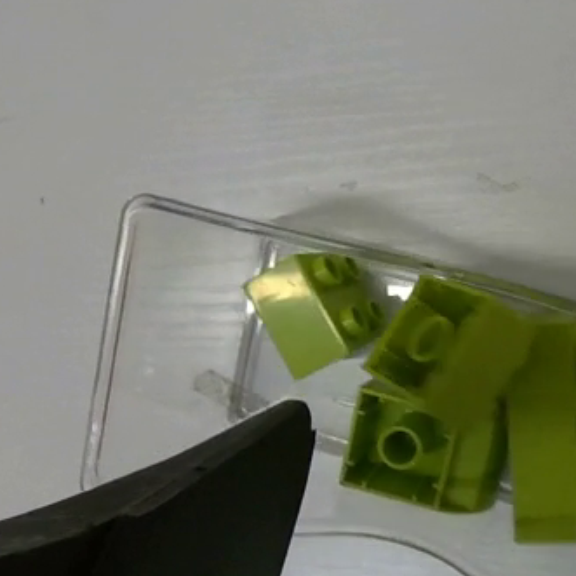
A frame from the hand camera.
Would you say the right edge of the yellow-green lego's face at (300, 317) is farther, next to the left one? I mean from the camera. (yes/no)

no

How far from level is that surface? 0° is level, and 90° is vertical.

6 degrees

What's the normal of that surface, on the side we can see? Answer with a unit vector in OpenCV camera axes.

x=-0.46, y=0.13, z=-0.88

